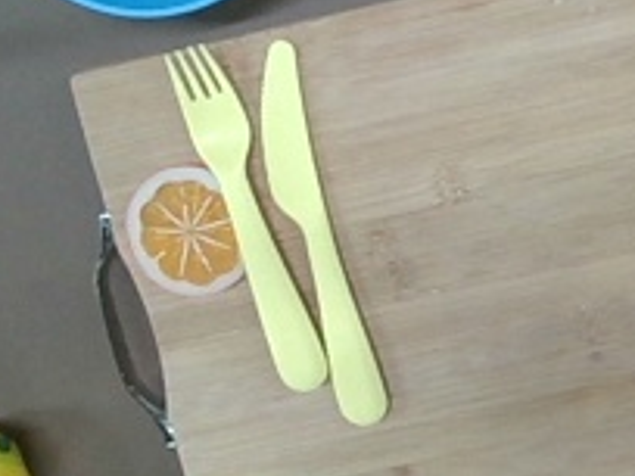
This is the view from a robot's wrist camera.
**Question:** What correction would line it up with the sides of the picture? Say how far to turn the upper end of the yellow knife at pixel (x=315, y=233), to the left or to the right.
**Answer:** turn it 17 degrees to the right

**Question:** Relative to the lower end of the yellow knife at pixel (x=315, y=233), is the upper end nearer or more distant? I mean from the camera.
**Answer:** nearer

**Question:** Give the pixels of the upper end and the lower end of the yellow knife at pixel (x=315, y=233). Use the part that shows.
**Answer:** (x=259, y=45) and (x=371, y=423)

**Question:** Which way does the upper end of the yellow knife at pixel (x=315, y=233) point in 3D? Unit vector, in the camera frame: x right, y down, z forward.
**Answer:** x=-0.29, y=-0.95, z=-0.15

